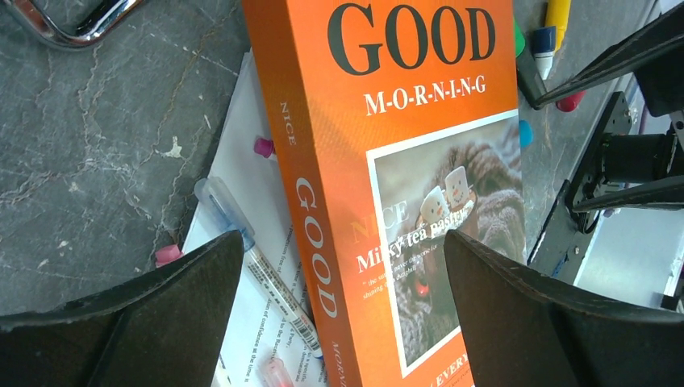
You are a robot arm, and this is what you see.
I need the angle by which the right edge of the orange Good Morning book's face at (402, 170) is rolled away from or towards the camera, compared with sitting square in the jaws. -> 36 deg away
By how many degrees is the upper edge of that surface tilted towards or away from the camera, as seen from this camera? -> 4 deg towards
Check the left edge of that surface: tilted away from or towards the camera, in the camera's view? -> towards
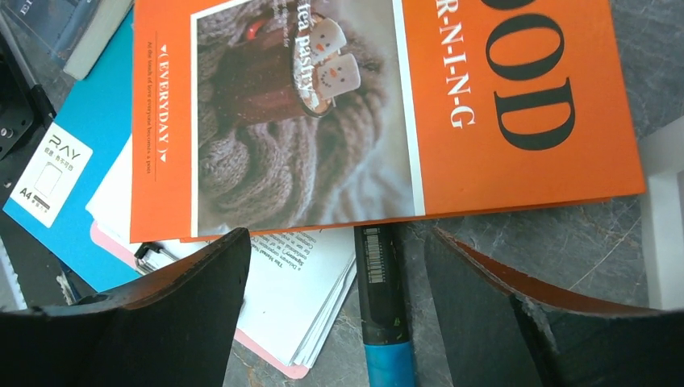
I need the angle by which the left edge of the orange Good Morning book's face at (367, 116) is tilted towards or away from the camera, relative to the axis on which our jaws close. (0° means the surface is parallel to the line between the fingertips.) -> 20 deg away
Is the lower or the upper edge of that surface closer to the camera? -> lower
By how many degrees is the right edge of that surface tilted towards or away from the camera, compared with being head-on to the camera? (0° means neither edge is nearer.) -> 16 deg towards
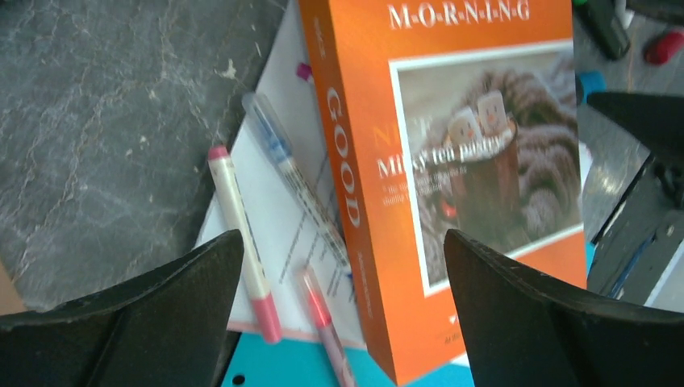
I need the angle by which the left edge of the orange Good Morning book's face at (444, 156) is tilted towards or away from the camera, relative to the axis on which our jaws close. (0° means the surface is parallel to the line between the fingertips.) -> 23 deg towards
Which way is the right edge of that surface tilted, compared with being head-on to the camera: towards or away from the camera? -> away
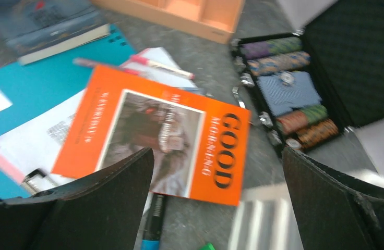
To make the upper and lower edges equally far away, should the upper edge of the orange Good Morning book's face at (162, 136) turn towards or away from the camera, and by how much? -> turn it 14 deg towards the camera
